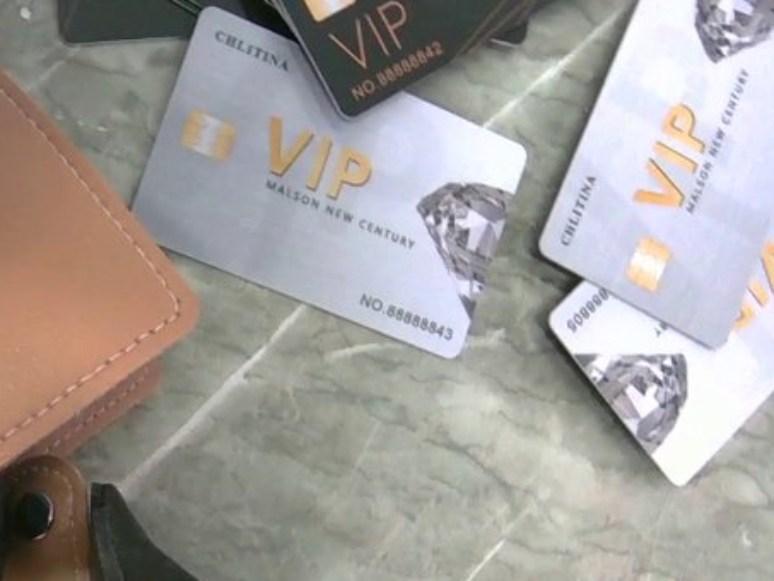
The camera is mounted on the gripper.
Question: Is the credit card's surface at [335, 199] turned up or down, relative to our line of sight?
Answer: Up

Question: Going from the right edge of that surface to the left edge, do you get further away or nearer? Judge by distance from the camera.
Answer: Nearer

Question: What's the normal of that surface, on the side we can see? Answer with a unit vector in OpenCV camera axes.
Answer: x=0.51, y=-0.10, z=-0.85

